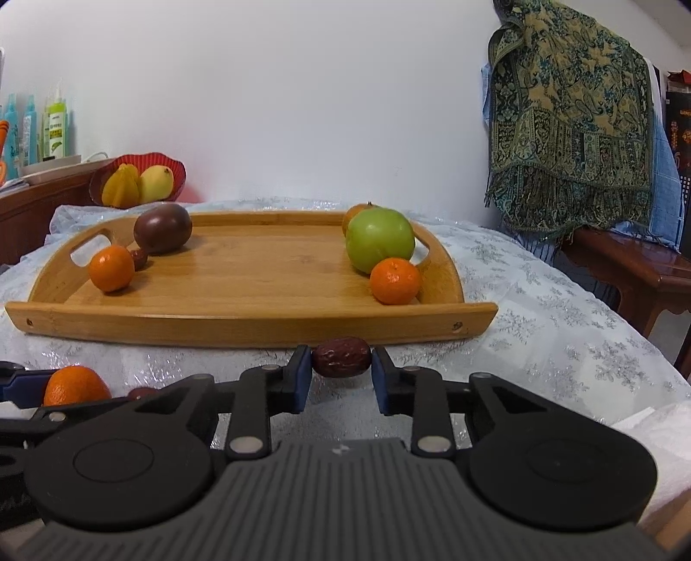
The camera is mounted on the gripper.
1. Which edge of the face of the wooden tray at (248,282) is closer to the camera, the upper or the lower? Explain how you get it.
Normal (right, down, forward): (0.05, -0.91, -0.42)
Result: The lower edge.
